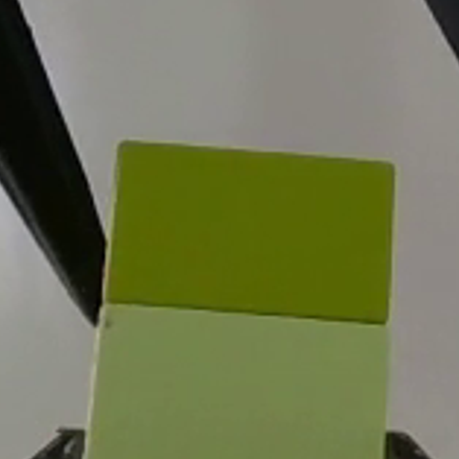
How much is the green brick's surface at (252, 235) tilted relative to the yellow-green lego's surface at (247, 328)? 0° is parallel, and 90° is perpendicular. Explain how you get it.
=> Normal (right, down, forward): (0.03, -0.35, -0.94)
Other normal: (0.03, -0.32, -0.95)
Result: 2°
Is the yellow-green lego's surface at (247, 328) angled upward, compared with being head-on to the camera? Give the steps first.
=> Normal (right, down, forward): (0.03, -0.32, -0.95)
Result: yes
